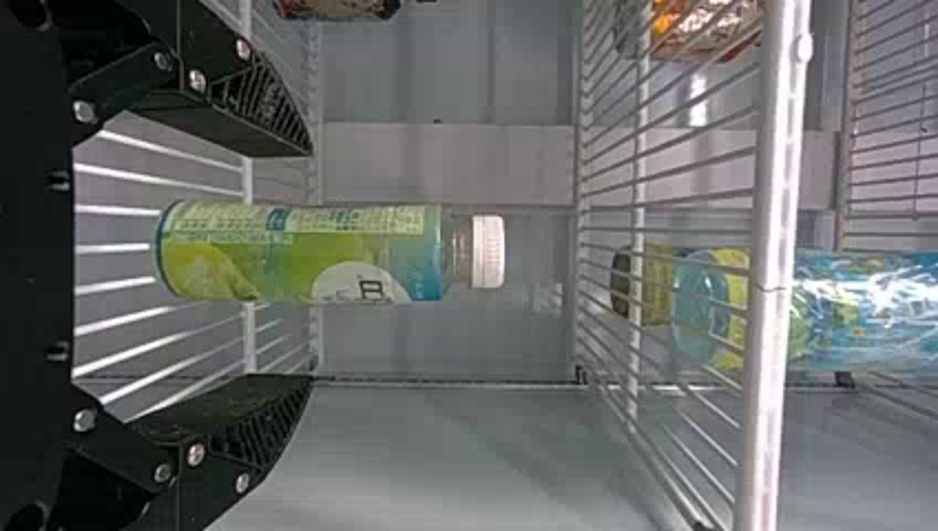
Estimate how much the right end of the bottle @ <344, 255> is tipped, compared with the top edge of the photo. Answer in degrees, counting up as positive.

0

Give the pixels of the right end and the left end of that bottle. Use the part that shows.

<503, 255> and <155, 254>

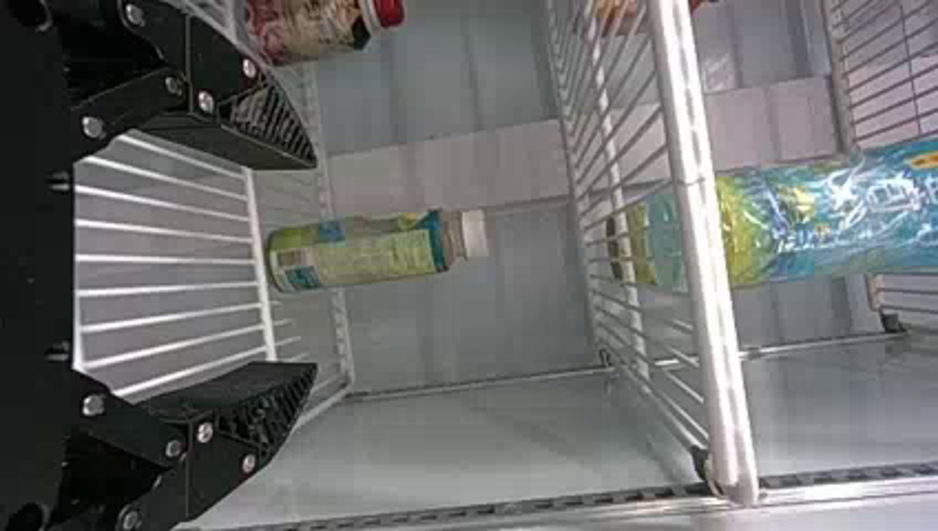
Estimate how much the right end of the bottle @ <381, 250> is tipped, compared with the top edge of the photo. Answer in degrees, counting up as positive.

7

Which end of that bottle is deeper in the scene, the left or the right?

the left end

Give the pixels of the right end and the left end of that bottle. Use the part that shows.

<486, 236> and <267, 264>

